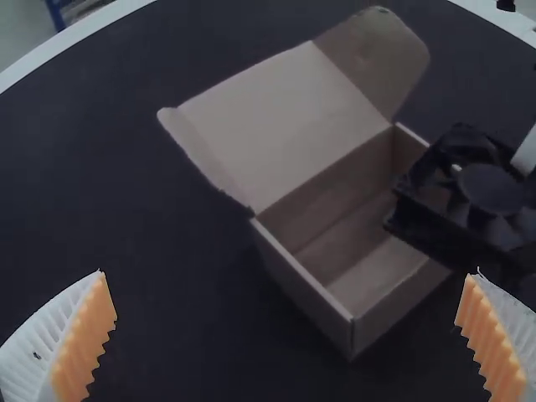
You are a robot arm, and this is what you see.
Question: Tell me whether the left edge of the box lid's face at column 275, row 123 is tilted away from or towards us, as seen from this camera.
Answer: Towards.

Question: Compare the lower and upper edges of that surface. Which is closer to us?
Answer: Lower.

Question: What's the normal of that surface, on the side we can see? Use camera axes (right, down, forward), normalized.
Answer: (0.14, -0.35, -0.93)

